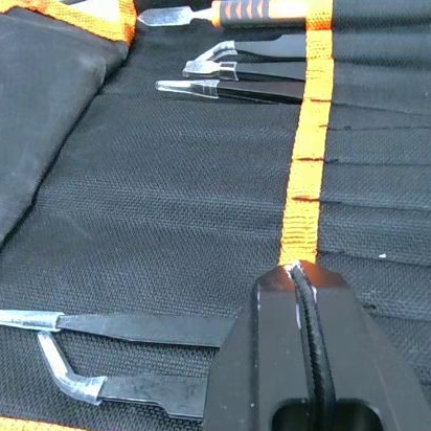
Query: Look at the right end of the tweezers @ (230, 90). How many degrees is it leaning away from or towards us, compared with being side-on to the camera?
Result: Towards by 16 degrees
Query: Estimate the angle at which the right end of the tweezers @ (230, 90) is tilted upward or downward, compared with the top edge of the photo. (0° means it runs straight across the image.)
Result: Down by 4 degrees
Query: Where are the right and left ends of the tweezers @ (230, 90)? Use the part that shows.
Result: (303, 94) and (156, 85)
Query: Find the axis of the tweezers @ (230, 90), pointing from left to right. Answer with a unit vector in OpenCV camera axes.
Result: x=0.95, y=0.11, z=-0.28
